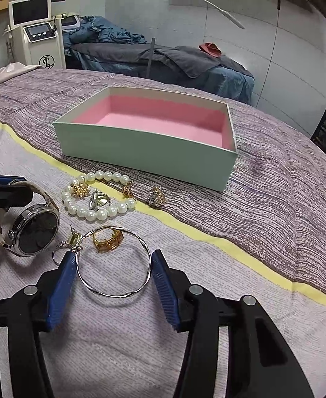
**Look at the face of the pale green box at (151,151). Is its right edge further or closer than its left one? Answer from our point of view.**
Closer.

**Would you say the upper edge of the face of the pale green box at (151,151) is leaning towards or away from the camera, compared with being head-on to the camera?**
Towards the camera.

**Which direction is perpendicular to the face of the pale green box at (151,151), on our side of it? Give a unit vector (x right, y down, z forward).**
(-0.26, 0.70, -0.66)

